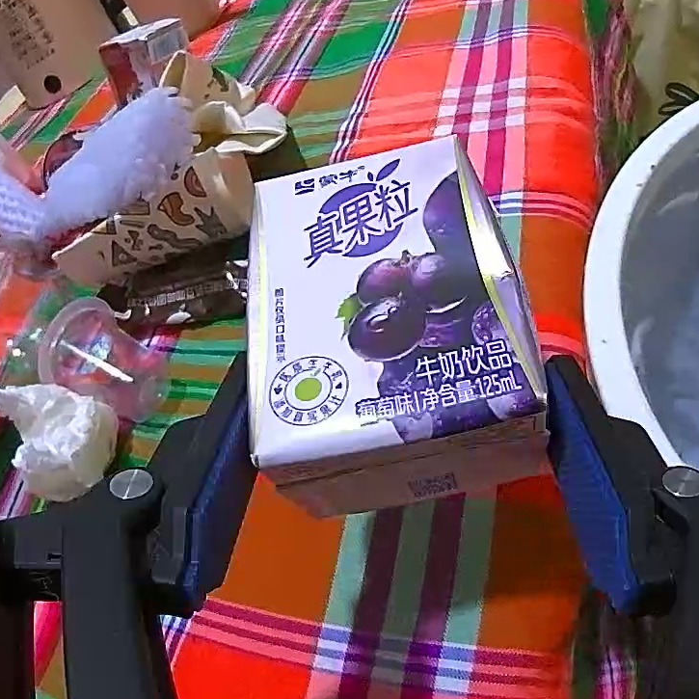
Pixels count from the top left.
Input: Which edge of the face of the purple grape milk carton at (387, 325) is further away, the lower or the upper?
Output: Upper
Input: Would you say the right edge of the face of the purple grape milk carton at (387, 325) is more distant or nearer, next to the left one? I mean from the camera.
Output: Nearer
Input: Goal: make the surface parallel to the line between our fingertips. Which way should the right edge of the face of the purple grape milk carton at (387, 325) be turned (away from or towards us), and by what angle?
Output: Turn it 10° away from us
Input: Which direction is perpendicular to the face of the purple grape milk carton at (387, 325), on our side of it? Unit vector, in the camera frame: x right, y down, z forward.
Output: x=-0.23, y=-0.47, z=-0.85
